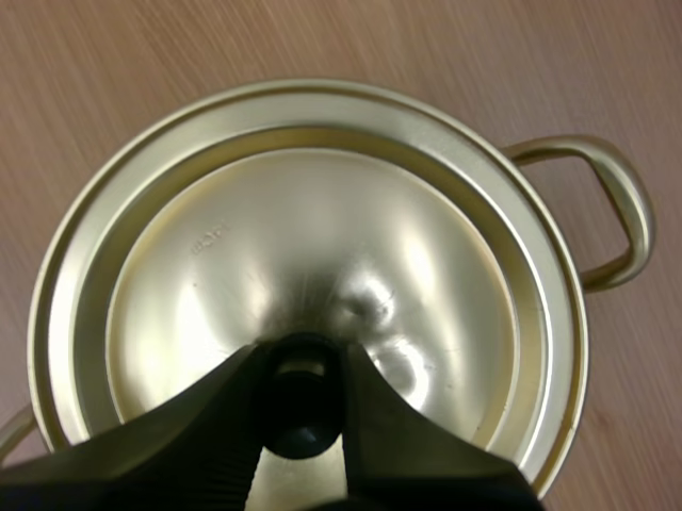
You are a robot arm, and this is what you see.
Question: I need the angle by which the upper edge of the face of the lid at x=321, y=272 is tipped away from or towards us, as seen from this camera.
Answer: Towards us by 6°.

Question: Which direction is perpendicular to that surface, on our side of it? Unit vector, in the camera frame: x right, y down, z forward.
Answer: x=0.01, y=0.06, z=-1.00

